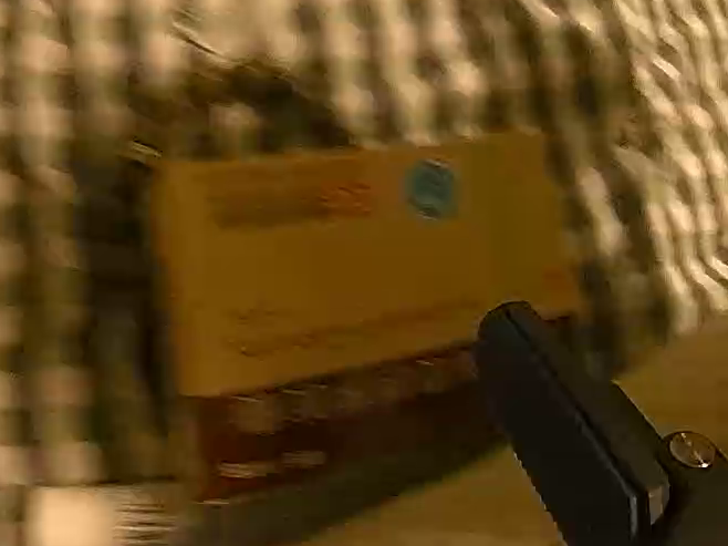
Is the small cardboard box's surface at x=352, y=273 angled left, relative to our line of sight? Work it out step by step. Normal (right, down, forward): x=0.36, y=-0.12, z=-0.93
Result: no
